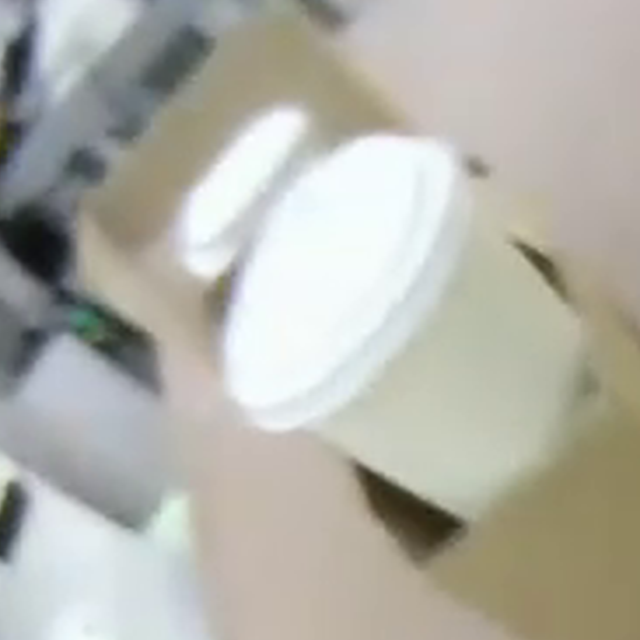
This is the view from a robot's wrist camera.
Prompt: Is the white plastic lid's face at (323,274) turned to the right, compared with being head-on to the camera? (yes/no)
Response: No

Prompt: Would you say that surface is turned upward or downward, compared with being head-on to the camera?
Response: Upward

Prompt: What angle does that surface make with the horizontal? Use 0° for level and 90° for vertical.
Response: 4°

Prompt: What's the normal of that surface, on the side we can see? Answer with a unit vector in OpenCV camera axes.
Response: x=-0.69, y=-0.51, z=-0.51

